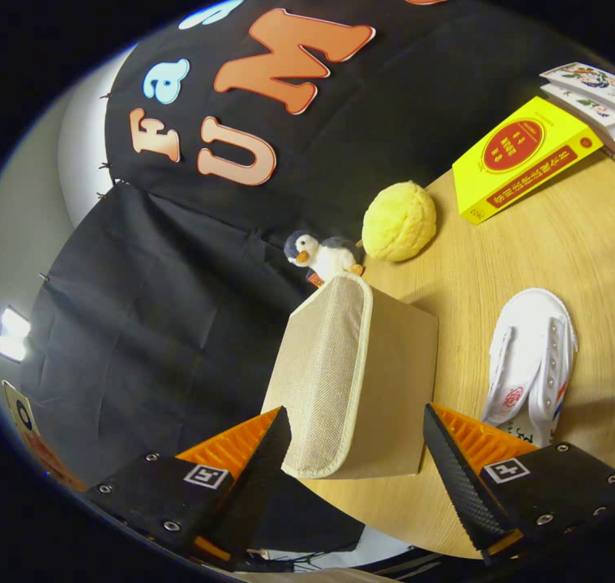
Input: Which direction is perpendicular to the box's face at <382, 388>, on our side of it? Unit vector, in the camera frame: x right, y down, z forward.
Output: x=0.41, y=-0.37, z=-0.84
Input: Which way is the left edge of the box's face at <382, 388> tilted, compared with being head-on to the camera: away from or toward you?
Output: Toward me
